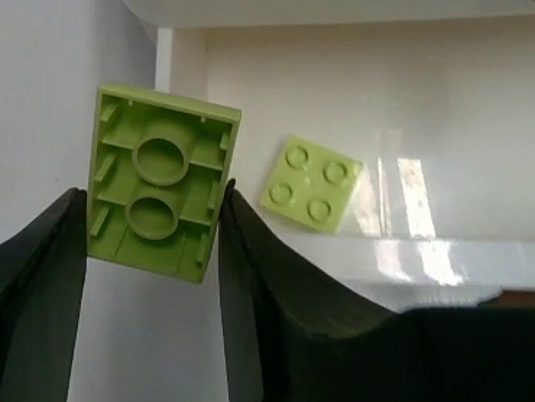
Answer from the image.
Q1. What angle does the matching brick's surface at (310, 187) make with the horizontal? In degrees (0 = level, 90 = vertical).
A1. 9 degrees.

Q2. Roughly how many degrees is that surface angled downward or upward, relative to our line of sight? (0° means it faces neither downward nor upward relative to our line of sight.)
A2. 19 degrees upward.

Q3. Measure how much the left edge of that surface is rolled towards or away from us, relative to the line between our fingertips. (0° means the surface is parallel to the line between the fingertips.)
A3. 9 degrees away from us.

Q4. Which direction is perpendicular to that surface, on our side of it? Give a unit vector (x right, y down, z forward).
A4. (-0.01, -0.31, -0.95)

